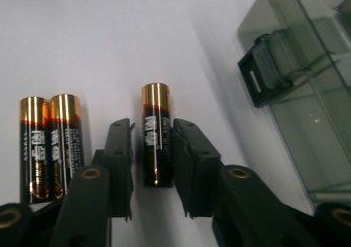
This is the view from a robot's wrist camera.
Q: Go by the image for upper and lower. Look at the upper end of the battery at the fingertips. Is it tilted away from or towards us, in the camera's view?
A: away
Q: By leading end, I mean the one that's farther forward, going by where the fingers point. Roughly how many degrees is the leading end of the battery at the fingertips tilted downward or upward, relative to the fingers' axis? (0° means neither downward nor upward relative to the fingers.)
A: 56 deg up
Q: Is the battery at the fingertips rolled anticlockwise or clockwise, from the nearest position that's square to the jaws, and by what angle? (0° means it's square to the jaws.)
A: 0 deg
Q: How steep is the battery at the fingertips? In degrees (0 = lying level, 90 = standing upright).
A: 2 deg
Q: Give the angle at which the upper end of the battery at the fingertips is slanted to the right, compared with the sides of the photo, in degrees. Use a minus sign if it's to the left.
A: -2
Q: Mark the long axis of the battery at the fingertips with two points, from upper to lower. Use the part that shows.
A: (155, 82) and (159, 186)
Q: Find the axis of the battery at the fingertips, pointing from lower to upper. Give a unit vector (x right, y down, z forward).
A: [-0.06, -0.96, 0.27]
